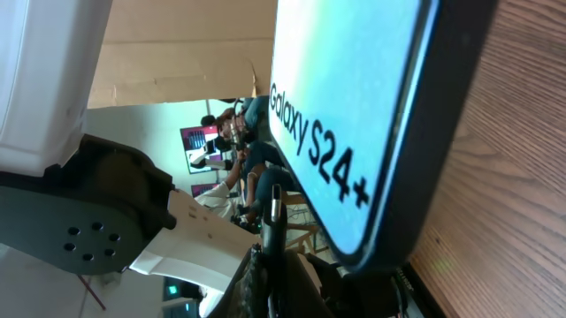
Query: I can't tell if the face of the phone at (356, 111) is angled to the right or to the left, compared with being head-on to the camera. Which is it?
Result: left
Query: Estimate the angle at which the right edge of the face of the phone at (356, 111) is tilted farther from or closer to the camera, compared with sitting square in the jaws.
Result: 75° closer
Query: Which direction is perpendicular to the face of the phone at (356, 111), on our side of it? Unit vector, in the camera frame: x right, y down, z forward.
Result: [-0.97, -0.03, -0.26]
